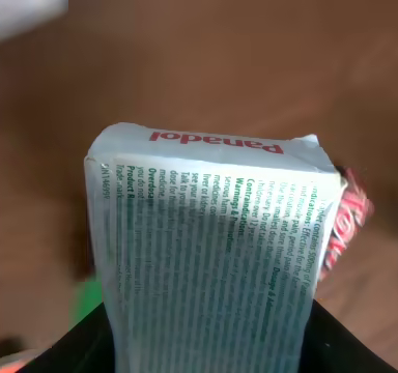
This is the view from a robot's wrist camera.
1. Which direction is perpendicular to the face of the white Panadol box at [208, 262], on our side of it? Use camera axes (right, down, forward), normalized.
[-0.06, 0.30, -0.95]
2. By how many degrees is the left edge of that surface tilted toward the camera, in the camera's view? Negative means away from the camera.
-2
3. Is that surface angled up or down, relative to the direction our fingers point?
up
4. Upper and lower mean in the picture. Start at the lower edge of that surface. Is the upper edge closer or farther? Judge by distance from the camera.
closer
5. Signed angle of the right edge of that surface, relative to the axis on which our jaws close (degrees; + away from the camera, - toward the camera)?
-2
